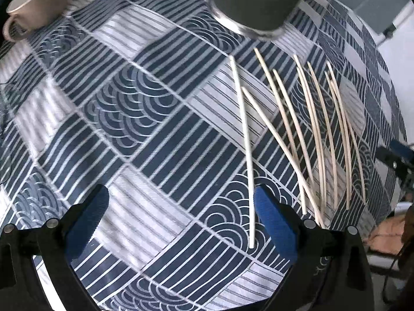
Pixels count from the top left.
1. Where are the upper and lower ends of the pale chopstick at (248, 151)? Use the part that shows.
(231, 55) and (251, 248)
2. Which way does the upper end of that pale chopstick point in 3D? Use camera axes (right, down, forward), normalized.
[-0.08, -0.99, 0.10]
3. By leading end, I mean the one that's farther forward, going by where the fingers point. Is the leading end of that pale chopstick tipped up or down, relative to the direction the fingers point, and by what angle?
62 degrees up
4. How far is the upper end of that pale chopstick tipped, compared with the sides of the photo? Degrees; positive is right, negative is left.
-6
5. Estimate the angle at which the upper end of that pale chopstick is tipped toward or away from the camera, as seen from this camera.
8 degrees away
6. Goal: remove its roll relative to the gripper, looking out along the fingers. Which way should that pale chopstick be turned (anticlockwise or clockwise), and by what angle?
Turn it 4 degrees clockwise
